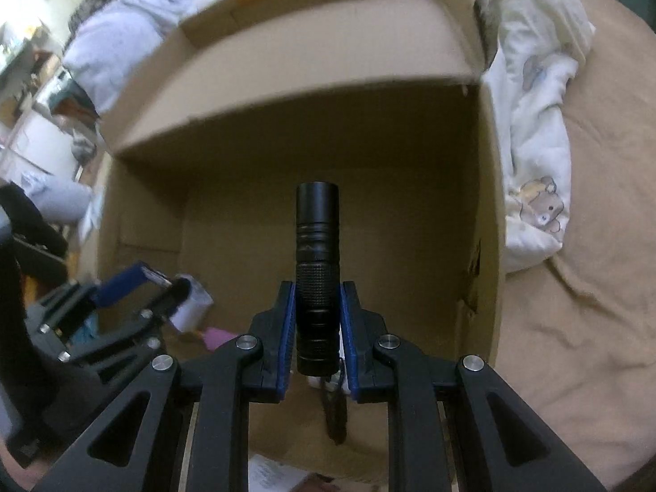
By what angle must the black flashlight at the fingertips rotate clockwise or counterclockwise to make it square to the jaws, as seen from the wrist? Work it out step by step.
Ends: upper (317, 181); lower (319, 382)
Axis, lower to upper (right, down, forward): (-0.01, -1.00, 0.06)
Fingers: (-0.03, -0.34, 0.94)
Result: Turn it clockwise by 1°.

